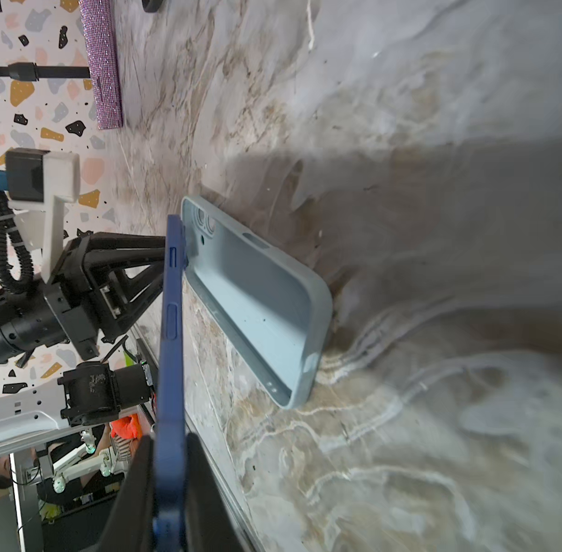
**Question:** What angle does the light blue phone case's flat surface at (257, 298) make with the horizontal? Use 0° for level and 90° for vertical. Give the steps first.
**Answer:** Normal (right, down, forward): x=-0.80, y=0.23, z=-0.56
Up: x=-0.79, y=0.17, z=-0.58
Result: 4 degrees

